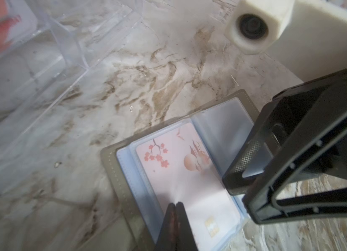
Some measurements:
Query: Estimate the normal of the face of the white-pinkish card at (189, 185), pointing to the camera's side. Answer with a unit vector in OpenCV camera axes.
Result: x=0.31, y=-0.39, z=-0.87
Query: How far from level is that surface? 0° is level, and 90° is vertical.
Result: 2°
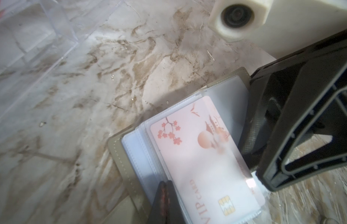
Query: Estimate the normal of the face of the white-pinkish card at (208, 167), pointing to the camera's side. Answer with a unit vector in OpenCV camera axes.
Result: x=0.05, y=-0.19, z=-0.98
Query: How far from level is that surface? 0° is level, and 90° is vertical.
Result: 24°
